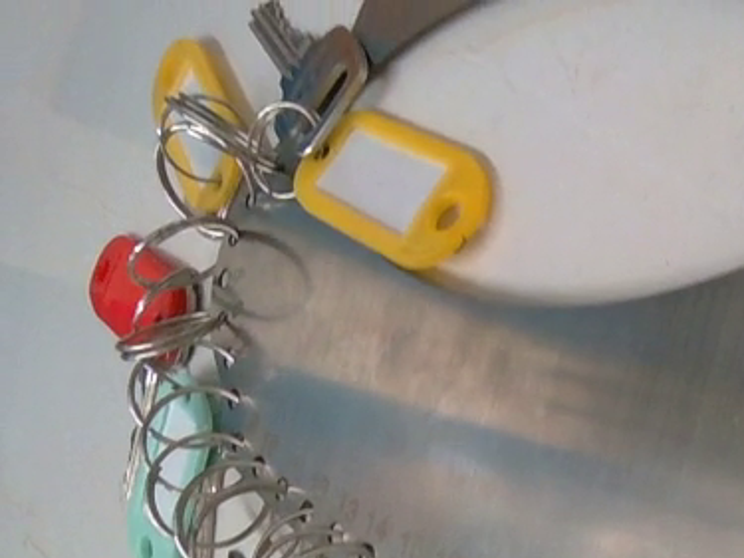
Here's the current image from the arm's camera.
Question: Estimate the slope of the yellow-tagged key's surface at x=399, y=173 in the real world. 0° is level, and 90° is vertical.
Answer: 1 degree.

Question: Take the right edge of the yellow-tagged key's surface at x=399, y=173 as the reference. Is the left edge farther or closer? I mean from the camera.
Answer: Farther.

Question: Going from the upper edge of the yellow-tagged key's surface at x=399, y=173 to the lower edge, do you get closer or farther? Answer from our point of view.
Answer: Closer.

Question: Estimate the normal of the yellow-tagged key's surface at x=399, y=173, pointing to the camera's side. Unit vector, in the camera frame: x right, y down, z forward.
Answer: (-0.76, -0.24, -0.60)

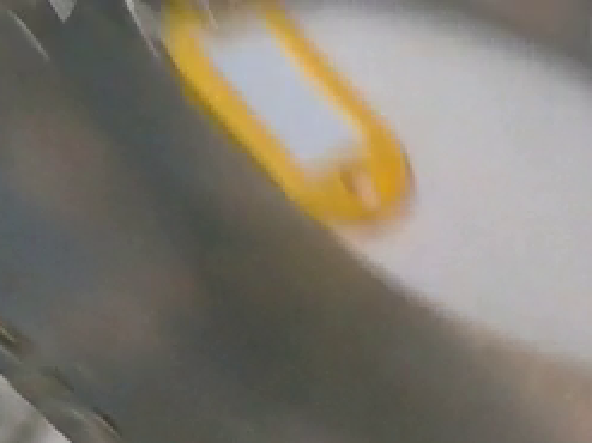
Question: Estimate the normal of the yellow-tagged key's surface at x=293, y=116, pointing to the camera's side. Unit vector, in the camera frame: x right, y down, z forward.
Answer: (0.08, -0.59, -0.80)

